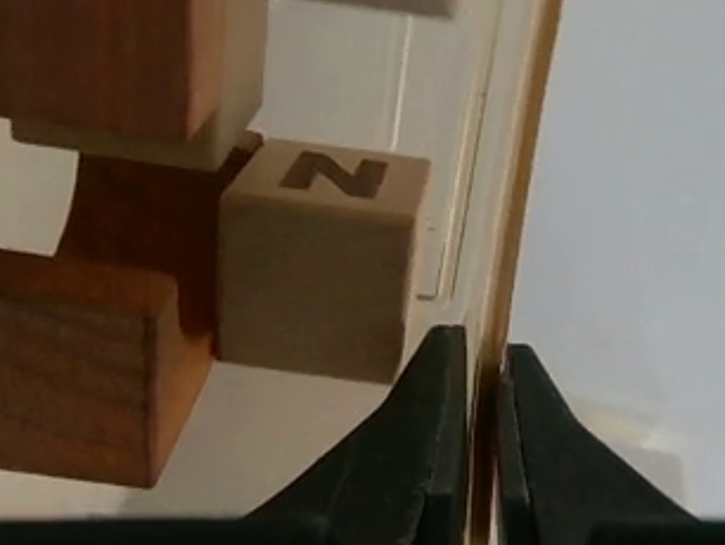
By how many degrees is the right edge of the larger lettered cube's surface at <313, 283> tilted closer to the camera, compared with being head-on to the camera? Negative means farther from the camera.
8
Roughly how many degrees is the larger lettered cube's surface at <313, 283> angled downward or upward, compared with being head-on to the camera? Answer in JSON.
{"direction": "down", "degrees": 30}
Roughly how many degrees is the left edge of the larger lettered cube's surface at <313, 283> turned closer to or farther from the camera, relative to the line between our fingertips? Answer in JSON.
{"direction": "closer", "degrees": 2}
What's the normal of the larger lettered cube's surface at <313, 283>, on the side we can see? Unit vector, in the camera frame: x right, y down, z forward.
[-0.07, 0.49, -0.87]
